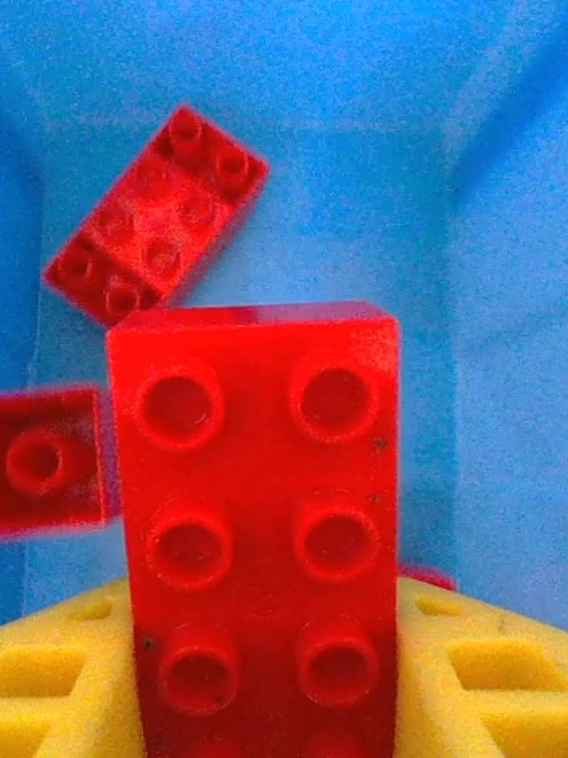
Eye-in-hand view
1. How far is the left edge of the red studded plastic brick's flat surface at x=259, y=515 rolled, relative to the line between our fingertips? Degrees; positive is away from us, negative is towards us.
0
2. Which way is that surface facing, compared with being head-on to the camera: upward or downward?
Down.
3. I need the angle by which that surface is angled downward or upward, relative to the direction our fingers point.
Up by 14 deg.
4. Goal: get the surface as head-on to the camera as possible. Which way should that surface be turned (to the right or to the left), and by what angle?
0 deg.
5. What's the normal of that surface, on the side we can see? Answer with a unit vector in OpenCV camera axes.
[0.04, 0.20, -0.98]
